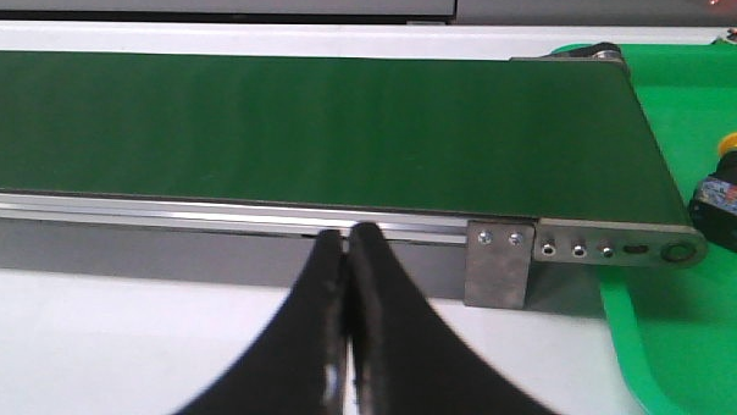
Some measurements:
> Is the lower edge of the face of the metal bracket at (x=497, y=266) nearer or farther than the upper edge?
Farther
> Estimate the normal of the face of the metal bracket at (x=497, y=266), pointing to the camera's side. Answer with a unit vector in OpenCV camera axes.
(-0.12, 0.70, -0.71)
